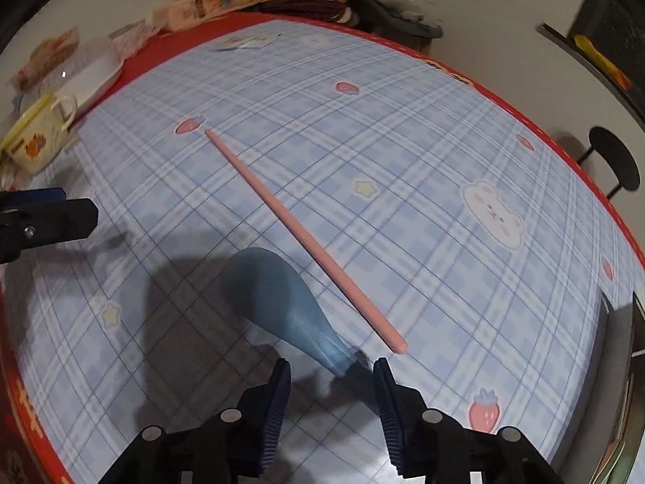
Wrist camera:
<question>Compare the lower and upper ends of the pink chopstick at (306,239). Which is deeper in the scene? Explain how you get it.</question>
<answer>Ends: upper (205,129); lower (404,353)
Axis, lower to upper (right, down, forward): (-0.63, -0.70, 0.35)
Result: upper</answer>
